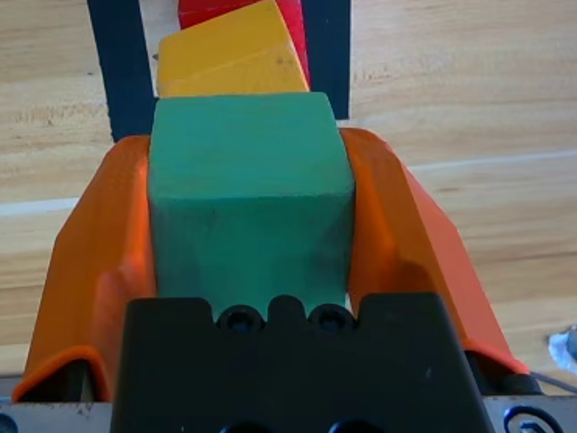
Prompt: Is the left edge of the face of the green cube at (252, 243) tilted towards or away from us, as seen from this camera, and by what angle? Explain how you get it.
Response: Normal (right, down, forward): (0.11, 0.58, -0.81)
Result: Towards by 4°

